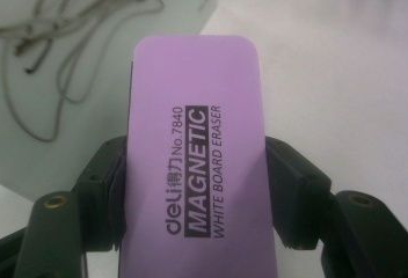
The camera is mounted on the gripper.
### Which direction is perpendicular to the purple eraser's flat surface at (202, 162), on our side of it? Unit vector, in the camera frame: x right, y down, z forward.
[0.13, -0.23, -0.97]

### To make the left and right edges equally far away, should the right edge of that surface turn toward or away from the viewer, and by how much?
Turn it toward the viewer by 7°

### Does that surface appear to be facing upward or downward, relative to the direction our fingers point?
Up

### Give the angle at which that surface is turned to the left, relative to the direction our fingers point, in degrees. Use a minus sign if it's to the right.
0

